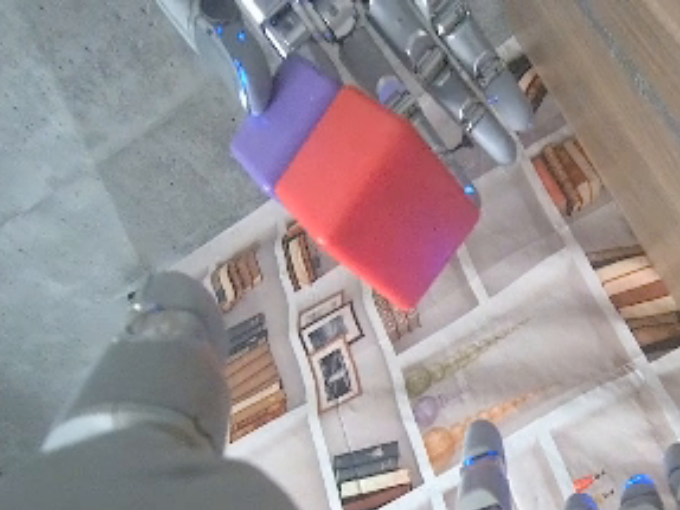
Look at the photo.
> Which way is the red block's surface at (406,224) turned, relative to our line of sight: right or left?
right
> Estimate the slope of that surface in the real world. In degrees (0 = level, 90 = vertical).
75°
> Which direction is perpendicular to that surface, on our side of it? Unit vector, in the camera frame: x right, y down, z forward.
[0.23, 0.32, -0.92]
